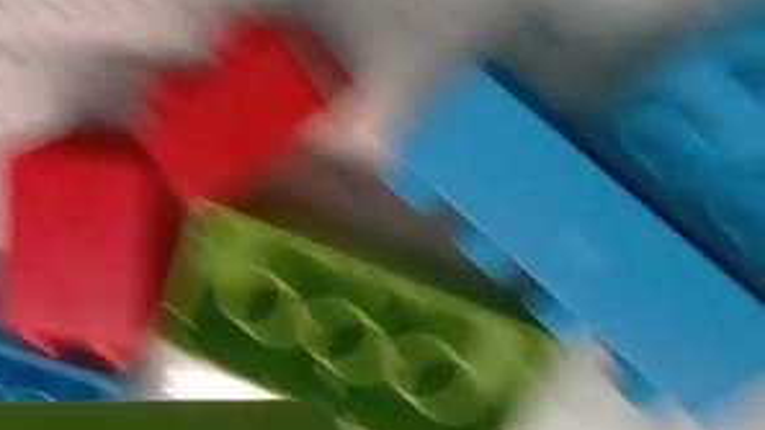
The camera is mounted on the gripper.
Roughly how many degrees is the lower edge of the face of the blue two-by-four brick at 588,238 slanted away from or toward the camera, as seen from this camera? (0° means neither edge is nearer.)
Away from the camera by 14°
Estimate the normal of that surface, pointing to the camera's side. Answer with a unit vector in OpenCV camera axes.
(-0.10, 0.23, -0.97)
